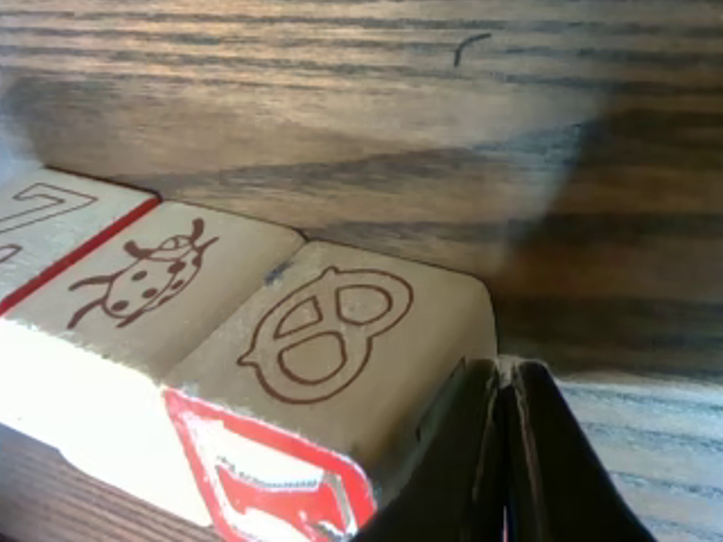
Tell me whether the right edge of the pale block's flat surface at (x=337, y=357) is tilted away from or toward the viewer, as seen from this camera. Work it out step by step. Normal (right, down, forward): (-0.17, -0.75, -0.64)
Result: toward
